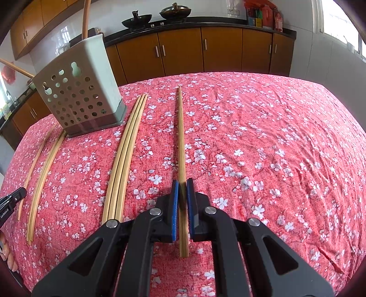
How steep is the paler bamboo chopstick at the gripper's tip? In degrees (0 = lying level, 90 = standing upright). 2 degrees
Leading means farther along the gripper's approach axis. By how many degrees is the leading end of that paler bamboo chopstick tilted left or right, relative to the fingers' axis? 1 degree left
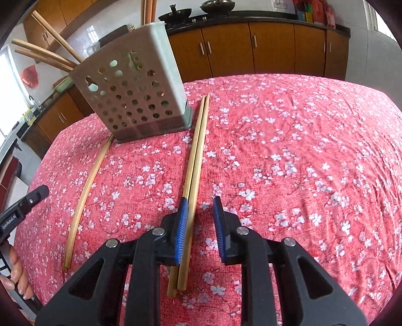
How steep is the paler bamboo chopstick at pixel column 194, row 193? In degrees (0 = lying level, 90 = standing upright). 0 degrees
